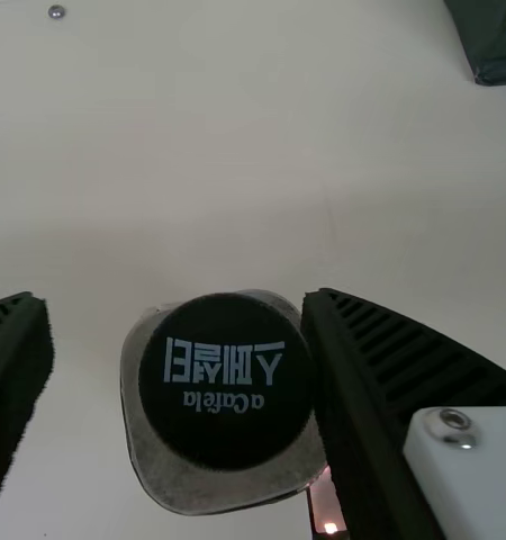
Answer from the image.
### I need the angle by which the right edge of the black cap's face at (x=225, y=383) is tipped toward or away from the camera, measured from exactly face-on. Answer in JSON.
{"direction": "away", "degrees": 1}

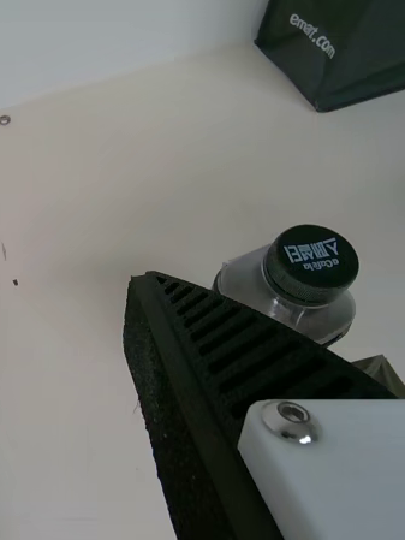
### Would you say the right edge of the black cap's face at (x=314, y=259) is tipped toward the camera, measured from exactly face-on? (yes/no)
No

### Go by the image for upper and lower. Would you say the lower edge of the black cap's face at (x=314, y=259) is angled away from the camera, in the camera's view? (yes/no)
No

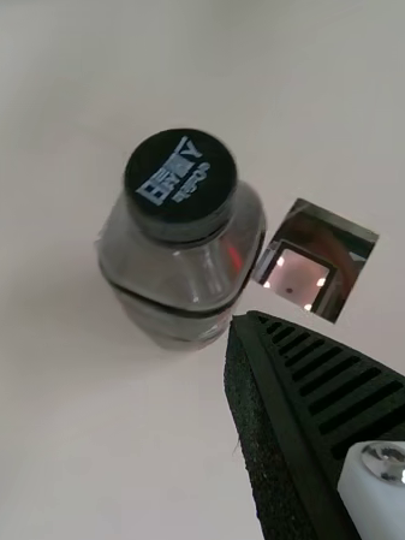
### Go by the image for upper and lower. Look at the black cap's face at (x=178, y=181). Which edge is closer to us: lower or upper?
Lower

